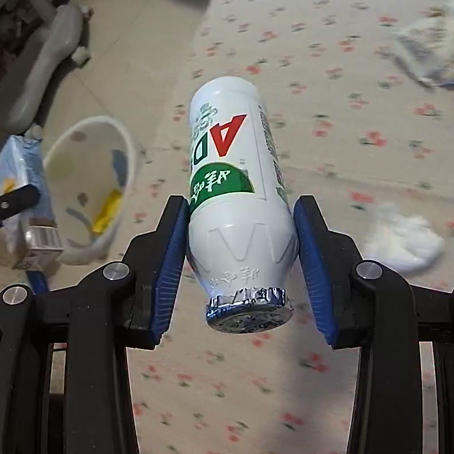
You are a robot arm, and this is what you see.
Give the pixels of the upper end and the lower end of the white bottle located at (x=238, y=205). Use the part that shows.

(x=224, y=76) and (x=253, y=332)

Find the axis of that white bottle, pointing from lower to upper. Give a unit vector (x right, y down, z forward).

(-0.07, -0.86, 0.50)

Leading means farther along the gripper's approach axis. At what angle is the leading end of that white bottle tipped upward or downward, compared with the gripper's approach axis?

up by 27 degrees

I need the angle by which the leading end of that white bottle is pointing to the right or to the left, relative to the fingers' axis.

left by 7 degrees

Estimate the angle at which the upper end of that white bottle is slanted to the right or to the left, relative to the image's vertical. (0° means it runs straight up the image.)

left by 6 degrees

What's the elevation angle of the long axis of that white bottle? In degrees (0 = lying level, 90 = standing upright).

13 degrees

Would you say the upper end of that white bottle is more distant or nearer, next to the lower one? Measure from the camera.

more distant

